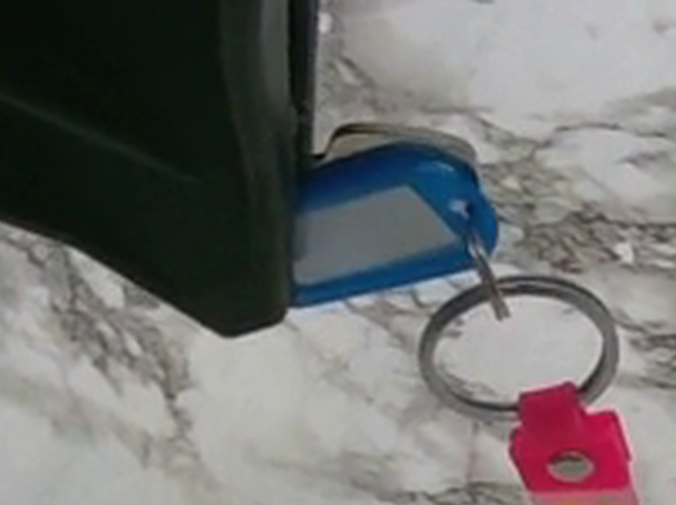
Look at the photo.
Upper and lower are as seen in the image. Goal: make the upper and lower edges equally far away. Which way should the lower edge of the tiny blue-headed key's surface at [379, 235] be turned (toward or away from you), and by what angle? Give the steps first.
Normal (right, down, forward): [-0.20, 0.79, -0.57]
Result: Turn it toward me by 53°
